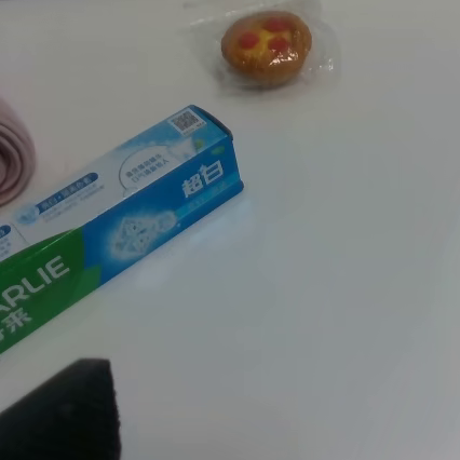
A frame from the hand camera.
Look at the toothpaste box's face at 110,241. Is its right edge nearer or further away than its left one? Further away
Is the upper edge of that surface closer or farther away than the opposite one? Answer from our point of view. Closer
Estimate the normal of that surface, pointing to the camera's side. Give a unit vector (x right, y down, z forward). (0.61, 0.53, -0.59)
